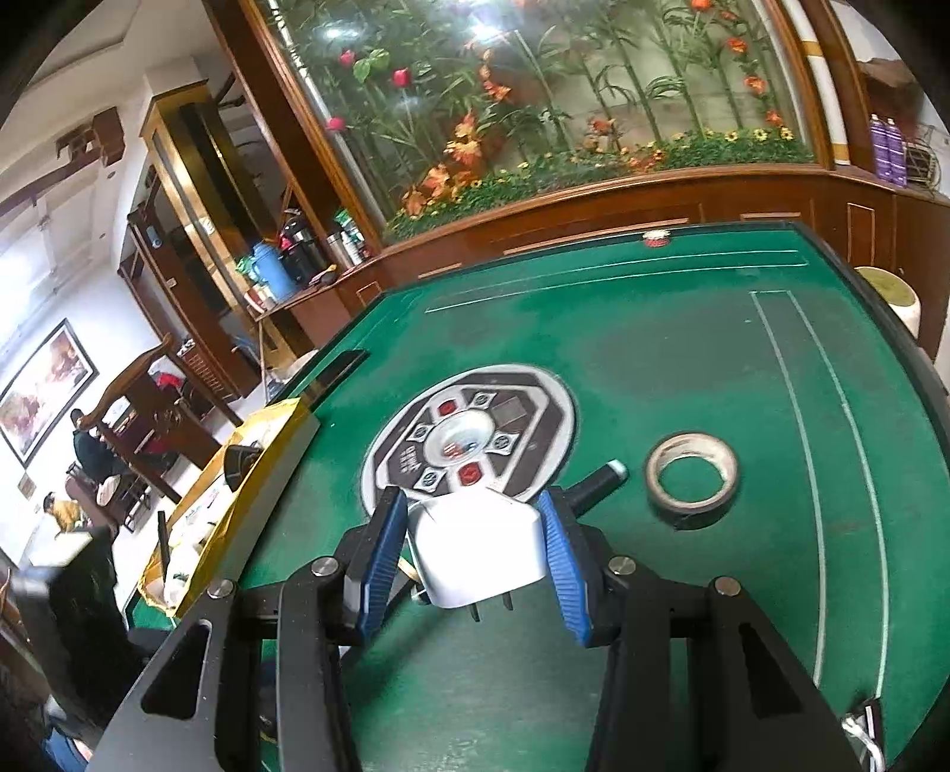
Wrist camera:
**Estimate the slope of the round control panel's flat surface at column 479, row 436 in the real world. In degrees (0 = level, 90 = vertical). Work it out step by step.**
Normal (right, down, forward): [-0.39, -0.75, -0.53]
Up: [-0.38, -0.75, -0.54]
Result: 1 deg

